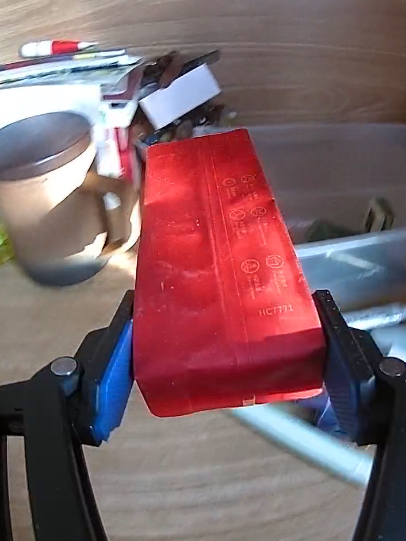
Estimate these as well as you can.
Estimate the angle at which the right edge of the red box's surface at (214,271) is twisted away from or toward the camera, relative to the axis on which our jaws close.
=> Toward by 6 degrees
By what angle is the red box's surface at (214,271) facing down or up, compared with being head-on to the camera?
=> Up by 40 degrees
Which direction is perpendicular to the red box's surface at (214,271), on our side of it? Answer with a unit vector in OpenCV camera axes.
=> x=-0.14, y=-0.64, z=-0.75
